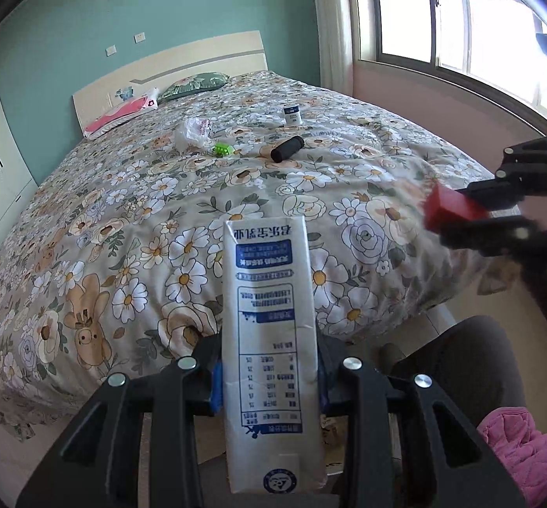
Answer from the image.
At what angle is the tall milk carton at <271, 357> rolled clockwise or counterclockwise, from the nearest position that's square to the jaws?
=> counterclockwise by 1°
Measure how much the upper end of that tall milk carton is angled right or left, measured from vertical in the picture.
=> 0°
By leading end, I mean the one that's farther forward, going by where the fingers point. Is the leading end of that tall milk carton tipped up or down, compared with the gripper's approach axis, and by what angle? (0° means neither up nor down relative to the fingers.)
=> up by 48°
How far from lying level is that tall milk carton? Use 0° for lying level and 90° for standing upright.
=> 13°
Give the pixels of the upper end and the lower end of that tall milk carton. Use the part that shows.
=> <270, 215> and <272, 494>
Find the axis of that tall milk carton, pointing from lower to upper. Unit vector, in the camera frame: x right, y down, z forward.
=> [-0.01, -0.88, 0.47]
